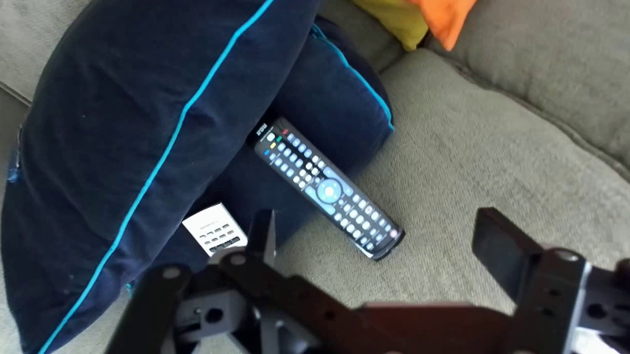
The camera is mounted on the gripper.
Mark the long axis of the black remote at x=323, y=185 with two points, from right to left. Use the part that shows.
x=392, y=249 and x=257, y=123

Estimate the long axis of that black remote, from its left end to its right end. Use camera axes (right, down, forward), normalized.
x=0.71, y=0.67, z=0.18

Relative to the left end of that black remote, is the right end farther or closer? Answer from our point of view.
farther

